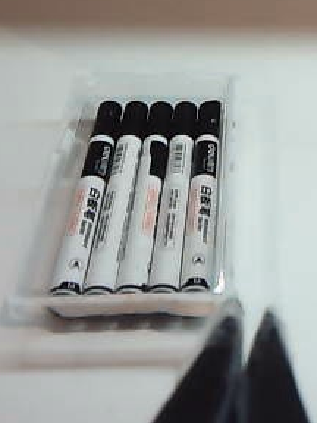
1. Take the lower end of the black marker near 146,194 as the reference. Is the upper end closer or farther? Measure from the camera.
Farther
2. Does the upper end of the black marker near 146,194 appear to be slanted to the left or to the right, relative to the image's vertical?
Right
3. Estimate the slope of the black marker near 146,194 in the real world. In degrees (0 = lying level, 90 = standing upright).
1 deg
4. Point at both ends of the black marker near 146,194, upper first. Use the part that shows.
163,101 and 128,293
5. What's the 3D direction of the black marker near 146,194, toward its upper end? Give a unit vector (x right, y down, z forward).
x=0.10, y=-0.78, z=0.62
